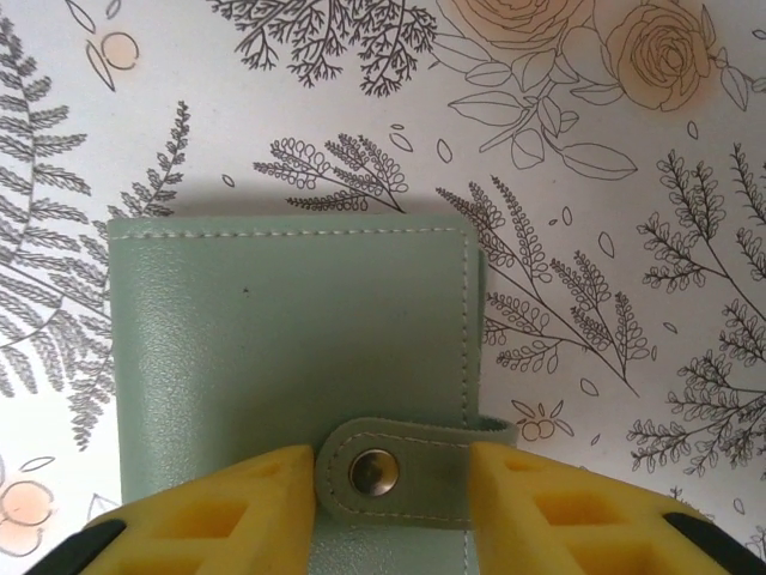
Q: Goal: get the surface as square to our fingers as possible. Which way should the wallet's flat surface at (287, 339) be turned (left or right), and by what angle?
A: turn it left by 6°
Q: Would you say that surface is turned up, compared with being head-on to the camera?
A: no
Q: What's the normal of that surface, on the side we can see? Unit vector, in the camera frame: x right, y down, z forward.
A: x=0.10, y=0.09, z=-0.99
